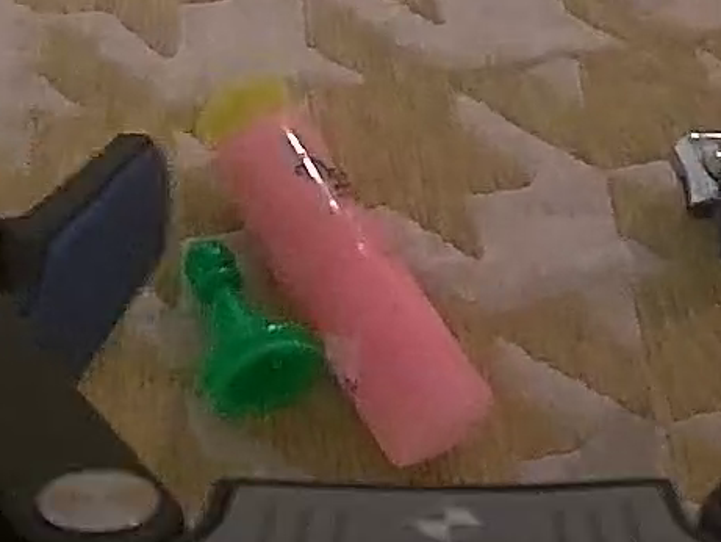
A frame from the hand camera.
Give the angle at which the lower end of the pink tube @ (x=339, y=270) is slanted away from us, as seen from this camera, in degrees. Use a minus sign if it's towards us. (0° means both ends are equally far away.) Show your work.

Ends: lower (x=451, y=448); upper (x=233, y=88)
Axis, upper to lower (right, down, forward): (0.49, 0.82, -0.31)
Result: -19

